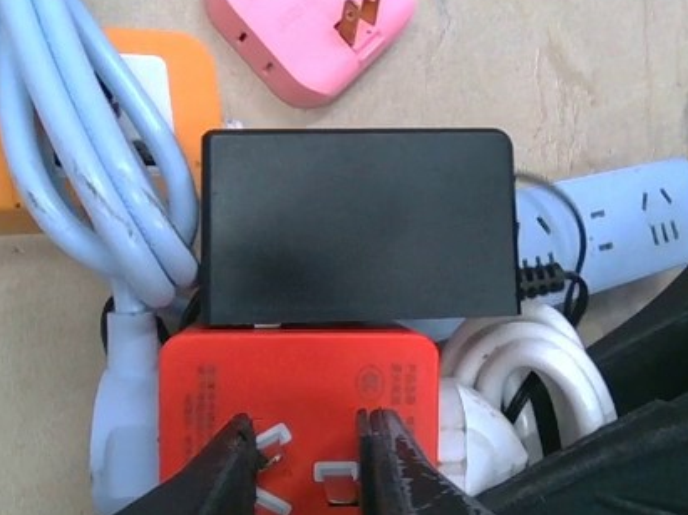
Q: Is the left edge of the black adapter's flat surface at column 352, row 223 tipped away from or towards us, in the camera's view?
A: towards
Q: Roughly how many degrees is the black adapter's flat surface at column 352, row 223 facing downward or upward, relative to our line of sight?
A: 13° up
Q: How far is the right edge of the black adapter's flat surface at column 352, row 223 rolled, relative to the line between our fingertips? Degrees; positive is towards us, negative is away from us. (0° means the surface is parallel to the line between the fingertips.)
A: -7
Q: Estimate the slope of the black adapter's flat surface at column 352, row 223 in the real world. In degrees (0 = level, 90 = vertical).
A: 20°
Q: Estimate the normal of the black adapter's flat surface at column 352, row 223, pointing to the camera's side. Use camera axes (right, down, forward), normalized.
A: x=0.12, y=-0.17, z=-0.98
